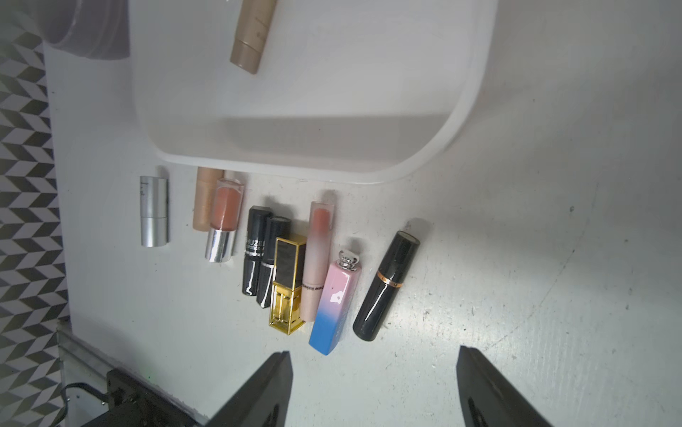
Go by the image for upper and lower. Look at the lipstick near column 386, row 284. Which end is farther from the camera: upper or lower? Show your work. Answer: Ends: lower column 360, row 338; upper column 410, row 234
Axis, upper to lower (right, down, forward): [-0.37, 0.89, 0.27]
Result: lower
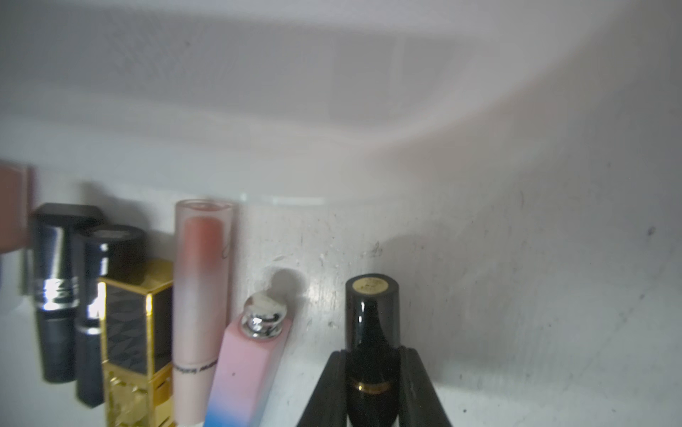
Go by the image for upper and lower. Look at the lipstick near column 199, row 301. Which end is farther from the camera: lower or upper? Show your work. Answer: Ends: lower column 192, row 425; upper column 205, row 199
Axis, upper to lower (right, down, forward): [-0.17, 0.97, 0.17]
Result: lower
